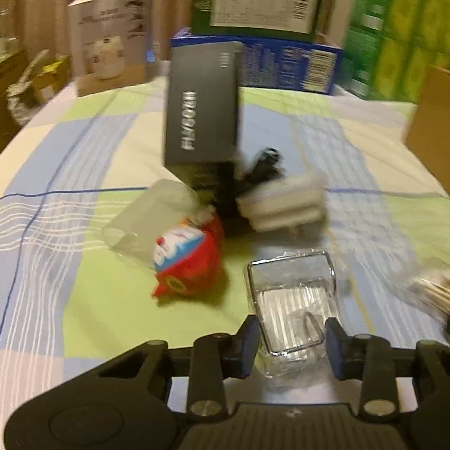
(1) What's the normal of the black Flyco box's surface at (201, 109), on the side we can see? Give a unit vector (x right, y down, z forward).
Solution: [-0.06, 0.04, -1.00]
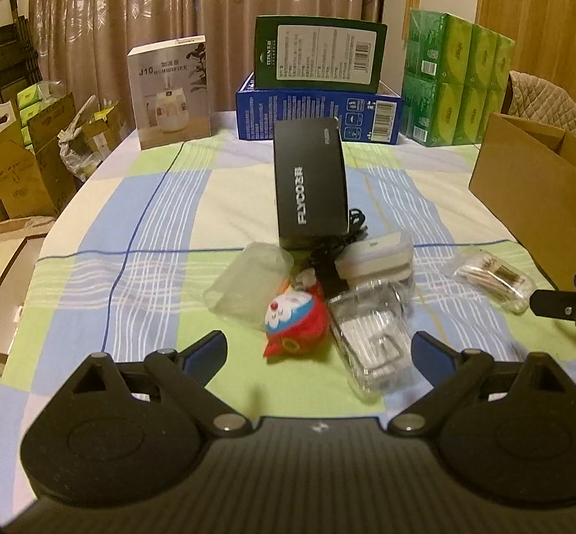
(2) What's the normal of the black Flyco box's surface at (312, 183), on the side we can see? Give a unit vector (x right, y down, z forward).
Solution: [-0.02, 0.03, -1.00]
